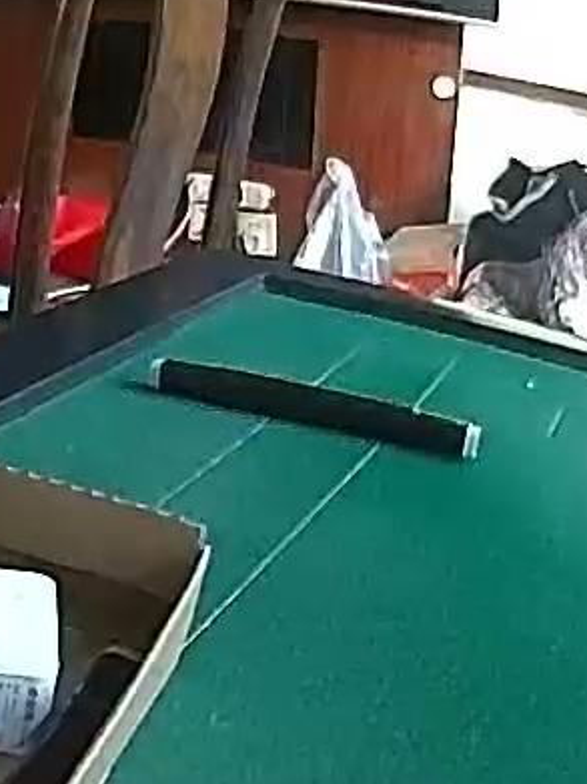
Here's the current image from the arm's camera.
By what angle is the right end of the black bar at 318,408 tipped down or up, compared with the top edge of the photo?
down by 13°

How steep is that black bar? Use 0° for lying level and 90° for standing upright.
1°

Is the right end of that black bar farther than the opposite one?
no

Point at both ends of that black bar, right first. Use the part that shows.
481,447 and 153,374

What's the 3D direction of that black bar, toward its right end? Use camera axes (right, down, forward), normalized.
(0.96, 0.19, -0.18)

